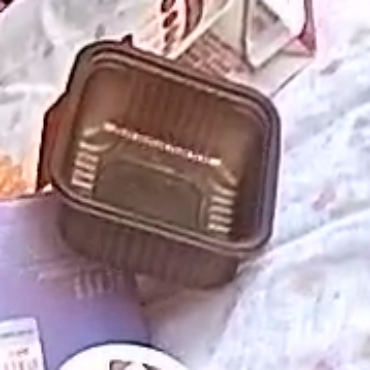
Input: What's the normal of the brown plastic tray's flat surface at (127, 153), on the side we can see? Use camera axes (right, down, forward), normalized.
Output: [0.18, -0.44, -0.88]
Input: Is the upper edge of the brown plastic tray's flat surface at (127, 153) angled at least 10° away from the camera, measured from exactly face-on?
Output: Yes.
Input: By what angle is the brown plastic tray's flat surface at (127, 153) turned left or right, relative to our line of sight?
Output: Right by 9°.
